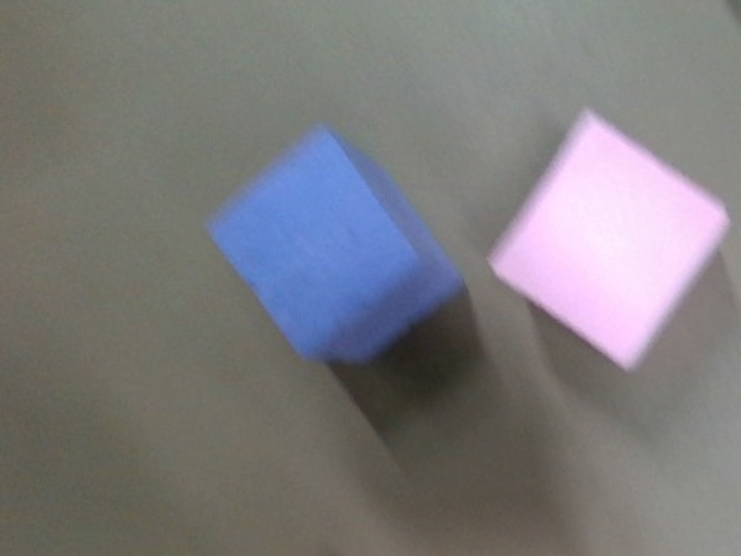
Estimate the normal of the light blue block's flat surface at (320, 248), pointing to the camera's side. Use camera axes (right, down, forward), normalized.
[-0.36, -0.13, -0.92]

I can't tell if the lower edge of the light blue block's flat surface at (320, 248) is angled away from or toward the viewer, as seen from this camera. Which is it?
Toward

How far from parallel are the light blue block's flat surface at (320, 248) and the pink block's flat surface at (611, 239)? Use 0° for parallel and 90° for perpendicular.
1 degree

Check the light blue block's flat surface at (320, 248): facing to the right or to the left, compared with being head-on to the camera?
Left

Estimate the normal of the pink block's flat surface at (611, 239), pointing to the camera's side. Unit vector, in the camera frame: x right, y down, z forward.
[-0.37, -0.11, -0.92]

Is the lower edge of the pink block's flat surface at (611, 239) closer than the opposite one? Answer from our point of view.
Yes

